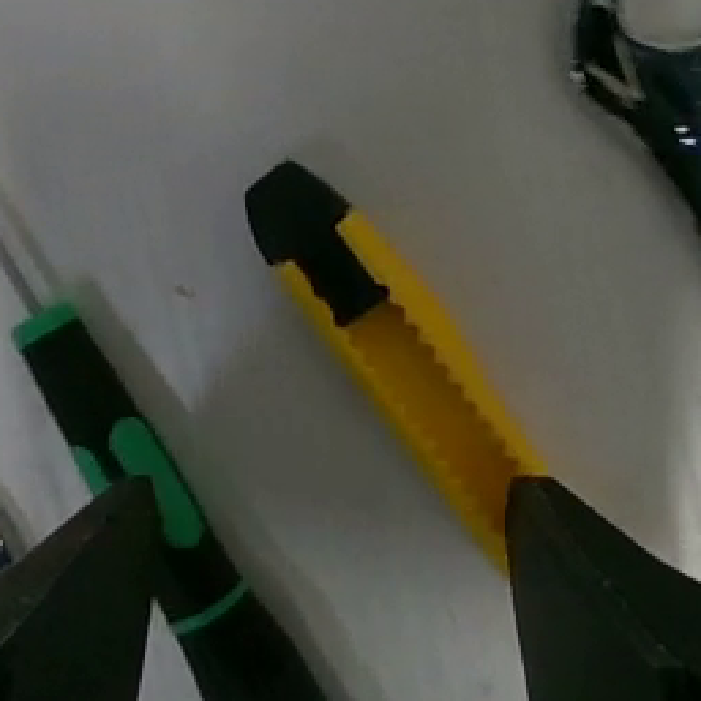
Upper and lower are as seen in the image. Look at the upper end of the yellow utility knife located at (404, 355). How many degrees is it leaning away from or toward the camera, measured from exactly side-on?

toward the camera by 11°

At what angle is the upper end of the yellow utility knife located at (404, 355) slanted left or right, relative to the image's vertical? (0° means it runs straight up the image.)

left by 36°

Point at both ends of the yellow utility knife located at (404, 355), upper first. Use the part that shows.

(270, 171) and (540, 542)

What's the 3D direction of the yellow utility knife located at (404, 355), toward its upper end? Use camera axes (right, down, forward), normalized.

[-0.59, -0.80, -0.16]

